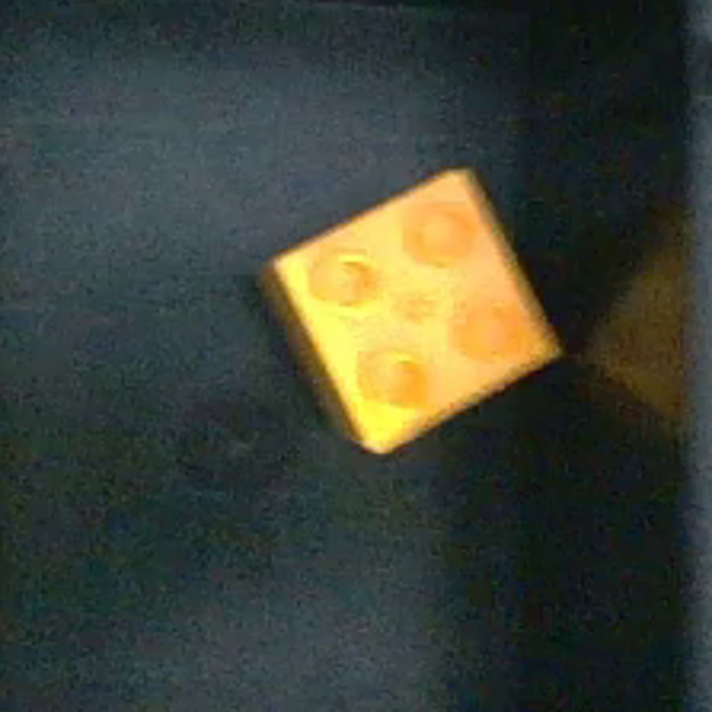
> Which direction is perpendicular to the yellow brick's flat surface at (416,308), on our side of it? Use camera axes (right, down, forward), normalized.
x=0.13, y=0.04, z=-0.99
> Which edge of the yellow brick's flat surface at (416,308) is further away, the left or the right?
The right edge.
